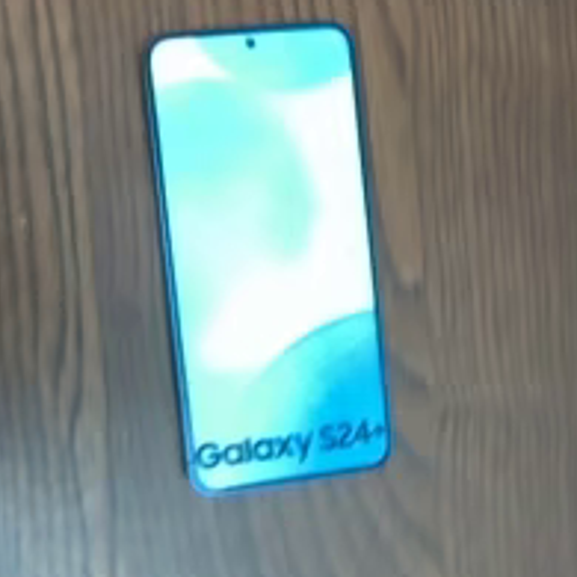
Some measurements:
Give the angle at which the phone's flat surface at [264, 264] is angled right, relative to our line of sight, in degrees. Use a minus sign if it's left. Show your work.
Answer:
Normal (right, down, forward): (0.36, -0.02, -0.93)
Result: 20
